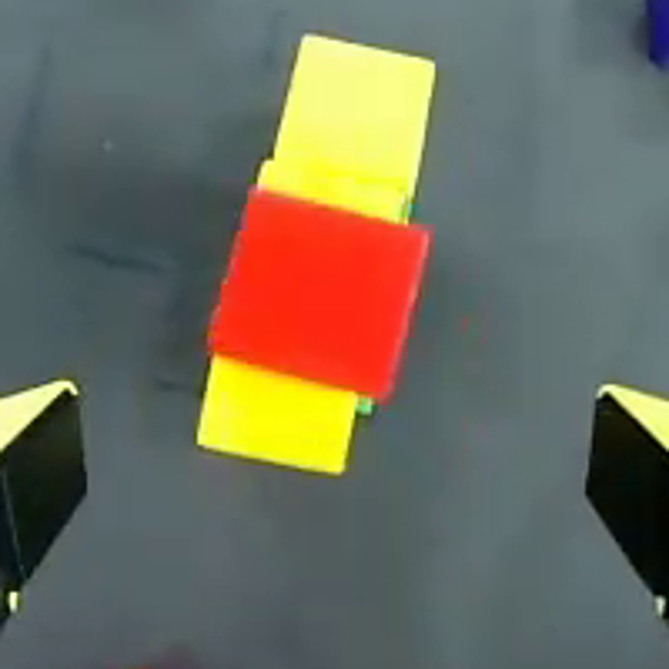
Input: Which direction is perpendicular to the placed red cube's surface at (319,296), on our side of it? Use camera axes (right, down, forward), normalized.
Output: x=0.04, y=-0.01, z=-1.00
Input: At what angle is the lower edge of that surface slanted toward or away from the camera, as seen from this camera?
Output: Toward by 4°.
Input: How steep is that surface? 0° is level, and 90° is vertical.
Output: 1°.
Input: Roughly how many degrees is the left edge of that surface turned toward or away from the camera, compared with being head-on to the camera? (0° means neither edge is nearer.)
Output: Toward by 1°.
